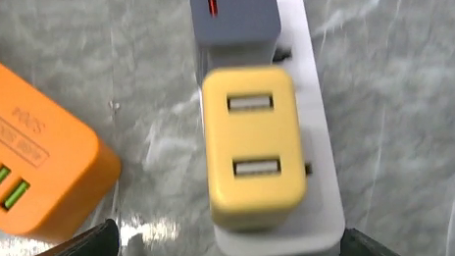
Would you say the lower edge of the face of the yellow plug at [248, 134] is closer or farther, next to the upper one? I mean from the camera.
closer
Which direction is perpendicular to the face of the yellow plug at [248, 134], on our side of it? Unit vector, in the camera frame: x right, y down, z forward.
[0.00, -0.36, -0.93]
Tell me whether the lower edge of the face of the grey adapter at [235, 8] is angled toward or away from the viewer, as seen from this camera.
toward the viewer
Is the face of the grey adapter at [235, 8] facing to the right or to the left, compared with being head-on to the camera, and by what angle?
4 deg to the right
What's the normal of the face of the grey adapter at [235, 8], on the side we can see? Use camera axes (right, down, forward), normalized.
[0.03, -0.35, -0.93]
